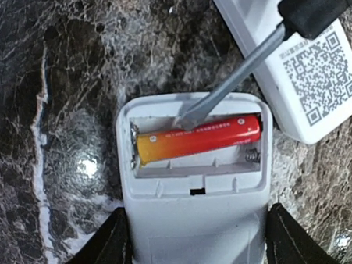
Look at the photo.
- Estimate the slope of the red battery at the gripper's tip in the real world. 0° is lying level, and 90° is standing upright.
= 3°
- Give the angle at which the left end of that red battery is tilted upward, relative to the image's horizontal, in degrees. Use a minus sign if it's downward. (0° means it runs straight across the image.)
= -13
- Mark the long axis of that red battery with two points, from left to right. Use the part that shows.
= 137,152 and 260,125
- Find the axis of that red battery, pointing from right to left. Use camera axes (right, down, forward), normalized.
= [-0.98, 0.21, 0.03]
